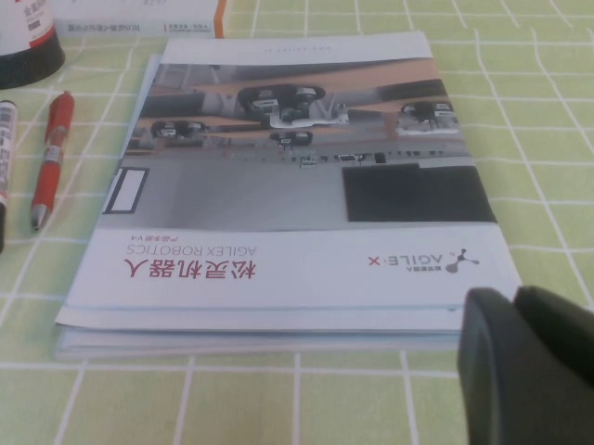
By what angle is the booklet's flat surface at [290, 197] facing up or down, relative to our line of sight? up by 50 degrees
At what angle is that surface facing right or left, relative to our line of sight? 0 degrees
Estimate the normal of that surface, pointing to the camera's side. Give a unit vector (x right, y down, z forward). x=0.00, y=-0.73, z=-0.68
